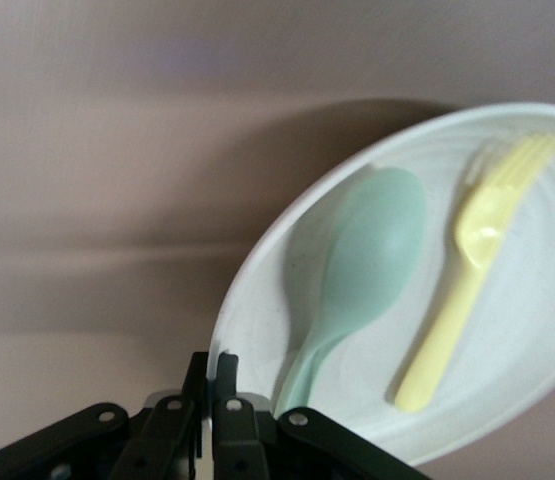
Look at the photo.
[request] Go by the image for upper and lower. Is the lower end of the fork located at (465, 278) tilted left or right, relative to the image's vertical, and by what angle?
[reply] left by 22°
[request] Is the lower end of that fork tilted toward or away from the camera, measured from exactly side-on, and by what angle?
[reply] away by 28°
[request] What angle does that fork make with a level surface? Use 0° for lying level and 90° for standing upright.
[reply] 4°
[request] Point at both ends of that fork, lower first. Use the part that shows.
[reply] (411, 415) and (523, 129)
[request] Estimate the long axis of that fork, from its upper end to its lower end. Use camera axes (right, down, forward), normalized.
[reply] x=-0.11, y=0.89, z=0.44
